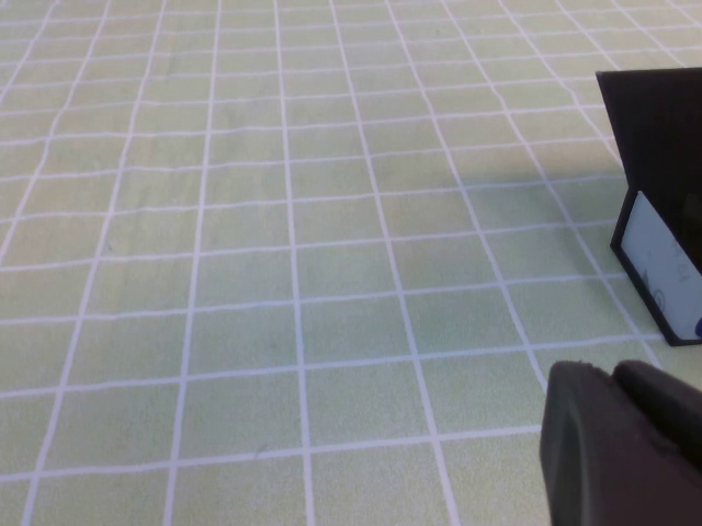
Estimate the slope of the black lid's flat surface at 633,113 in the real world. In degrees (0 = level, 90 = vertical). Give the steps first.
Normal (right, down, forward): x=-0.10, y=0.15, z=-0.98
Up: x=-0.01, y=-0.75, z=-0.67
Result: 57°.
